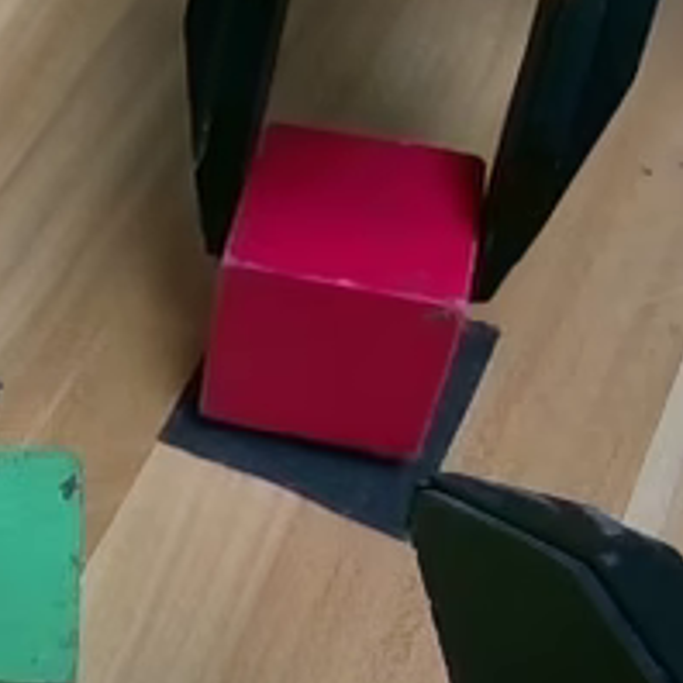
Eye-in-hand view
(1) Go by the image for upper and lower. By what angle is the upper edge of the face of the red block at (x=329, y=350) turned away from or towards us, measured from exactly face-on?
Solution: Towards by 43°.
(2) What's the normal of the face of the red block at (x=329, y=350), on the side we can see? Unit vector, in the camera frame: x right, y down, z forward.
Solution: (-0.12, 0.68, -0.73)
